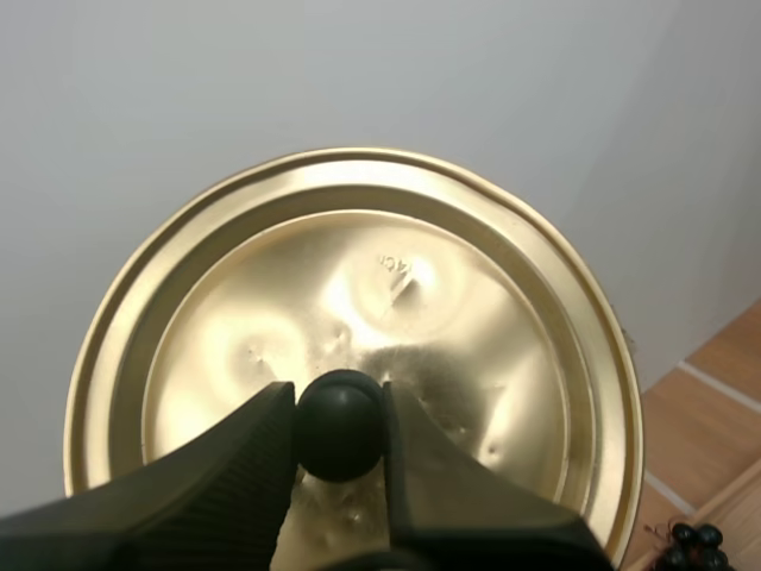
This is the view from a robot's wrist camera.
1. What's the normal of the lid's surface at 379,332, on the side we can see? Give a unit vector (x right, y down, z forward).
(-0.06, -0.10, -0.99)
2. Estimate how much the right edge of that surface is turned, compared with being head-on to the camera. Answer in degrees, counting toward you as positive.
3
